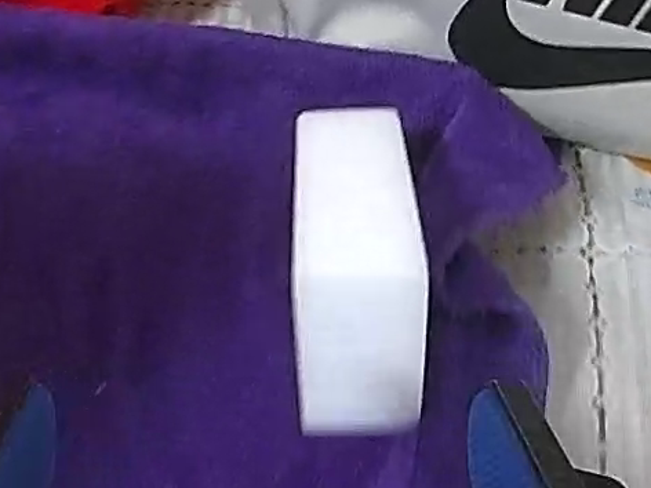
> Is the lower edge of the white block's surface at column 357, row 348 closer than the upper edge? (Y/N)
N
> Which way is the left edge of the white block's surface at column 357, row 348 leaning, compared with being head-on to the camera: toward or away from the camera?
away
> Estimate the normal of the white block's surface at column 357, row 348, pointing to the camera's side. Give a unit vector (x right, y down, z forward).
x=-0.25, y=0.51, z=-0.82
